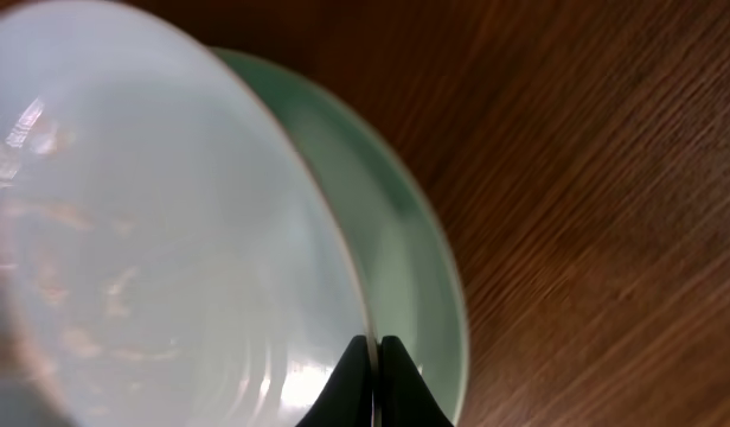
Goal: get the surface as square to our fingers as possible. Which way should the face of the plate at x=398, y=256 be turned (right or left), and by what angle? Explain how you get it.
Normal (right, down, forward): (-0.19, 0.14, -0.97)
Fingers: (0.03, -0.42, 0.91)
Result: turn it 9 degrees right
